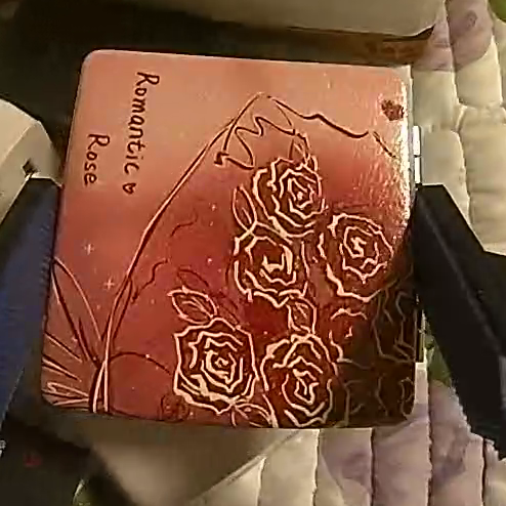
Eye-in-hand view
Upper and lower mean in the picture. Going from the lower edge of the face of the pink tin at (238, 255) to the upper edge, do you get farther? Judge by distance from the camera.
yes
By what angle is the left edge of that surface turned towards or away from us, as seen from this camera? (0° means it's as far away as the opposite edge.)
towards us by 2 deg
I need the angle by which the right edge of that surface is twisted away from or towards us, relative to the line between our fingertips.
away from us by 1 deg
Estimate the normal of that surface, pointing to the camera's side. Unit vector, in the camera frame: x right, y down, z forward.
(0.05, -0.15, -0.99)
